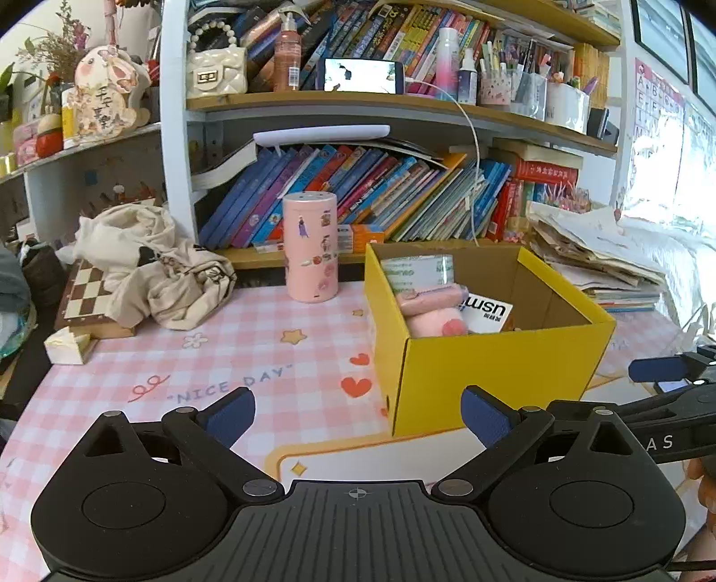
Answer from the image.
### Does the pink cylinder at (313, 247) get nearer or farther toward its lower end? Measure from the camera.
farther

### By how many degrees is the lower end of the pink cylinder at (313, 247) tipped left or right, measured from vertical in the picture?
right by 4 degrees

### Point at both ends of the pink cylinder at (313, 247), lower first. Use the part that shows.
(316, 302) and (309, 191)

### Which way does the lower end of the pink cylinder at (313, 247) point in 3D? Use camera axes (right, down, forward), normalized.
[0.01, 0.90, 0.44]

